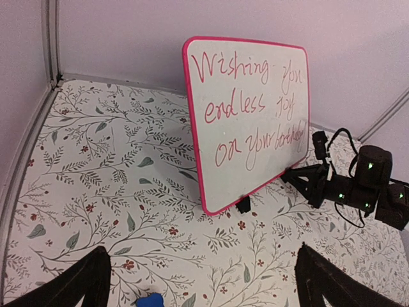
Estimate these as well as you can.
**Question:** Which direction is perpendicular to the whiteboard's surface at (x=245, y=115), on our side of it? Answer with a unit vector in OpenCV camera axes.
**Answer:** x=0.62, y=0.20, z=-0.76

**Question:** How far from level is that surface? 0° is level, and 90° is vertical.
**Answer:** 48°.

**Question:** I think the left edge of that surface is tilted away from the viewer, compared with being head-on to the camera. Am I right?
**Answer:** No.

